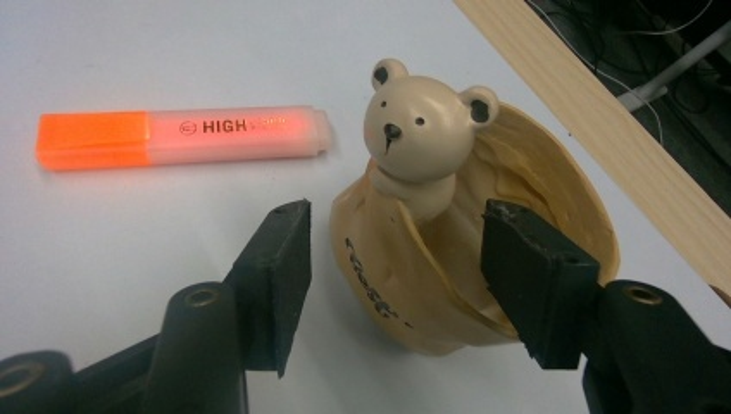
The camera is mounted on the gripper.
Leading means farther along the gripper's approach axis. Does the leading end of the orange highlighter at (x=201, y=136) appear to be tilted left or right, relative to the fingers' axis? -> Right
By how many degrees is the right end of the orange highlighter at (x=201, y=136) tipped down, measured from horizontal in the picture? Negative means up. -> -3
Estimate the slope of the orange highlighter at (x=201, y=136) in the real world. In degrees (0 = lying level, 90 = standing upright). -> 0 degrees
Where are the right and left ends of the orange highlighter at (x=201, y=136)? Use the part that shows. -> (x=330, y=129) and (x=34, y=145)
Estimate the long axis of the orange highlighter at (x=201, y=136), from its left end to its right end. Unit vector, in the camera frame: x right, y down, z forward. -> [0.95, -0.11, 0.29]
